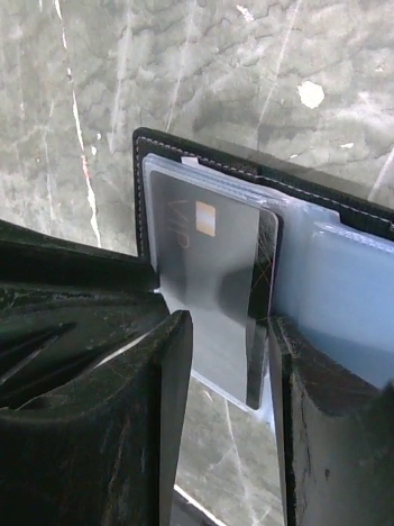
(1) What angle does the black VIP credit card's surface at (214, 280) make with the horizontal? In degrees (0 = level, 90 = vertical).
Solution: 1°
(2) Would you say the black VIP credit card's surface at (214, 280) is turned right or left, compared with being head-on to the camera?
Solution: Left
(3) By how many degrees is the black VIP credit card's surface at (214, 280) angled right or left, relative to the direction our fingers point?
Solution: 40° left
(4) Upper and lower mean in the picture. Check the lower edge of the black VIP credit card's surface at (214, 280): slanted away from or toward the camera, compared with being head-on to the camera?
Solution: Away from the camera
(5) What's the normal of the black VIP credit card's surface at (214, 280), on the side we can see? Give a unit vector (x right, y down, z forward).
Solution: [-0.69, 0.37, -0.62]
